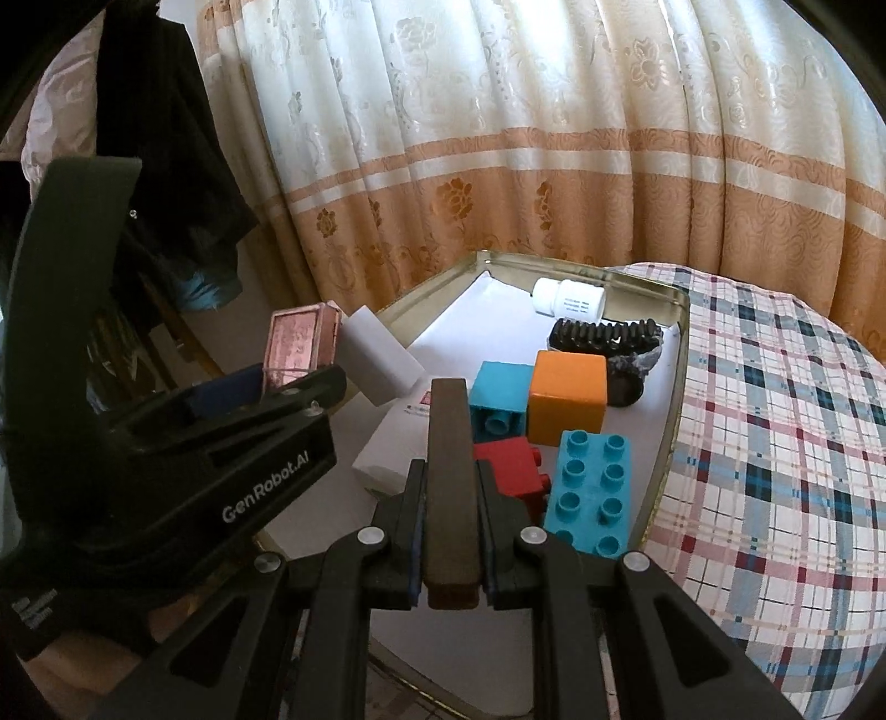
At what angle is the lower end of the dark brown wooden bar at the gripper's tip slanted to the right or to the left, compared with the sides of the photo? 2 deg right
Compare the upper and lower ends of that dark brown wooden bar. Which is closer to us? lower
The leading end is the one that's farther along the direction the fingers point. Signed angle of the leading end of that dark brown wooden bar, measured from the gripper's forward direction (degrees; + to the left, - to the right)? 2
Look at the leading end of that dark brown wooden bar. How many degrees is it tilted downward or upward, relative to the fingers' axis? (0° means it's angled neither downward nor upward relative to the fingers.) 21 deg up
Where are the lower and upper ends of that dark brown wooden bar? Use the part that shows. (455, 610) and (446, 378)
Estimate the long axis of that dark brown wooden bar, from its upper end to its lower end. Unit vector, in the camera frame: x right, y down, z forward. (0.02, 0.54, -0.84)
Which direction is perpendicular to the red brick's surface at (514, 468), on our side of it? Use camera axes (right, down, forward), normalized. (-0.14, -0.81, -0.57)
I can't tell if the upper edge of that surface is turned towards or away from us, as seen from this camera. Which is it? away
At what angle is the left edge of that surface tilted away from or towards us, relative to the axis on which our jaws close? 8 deg away
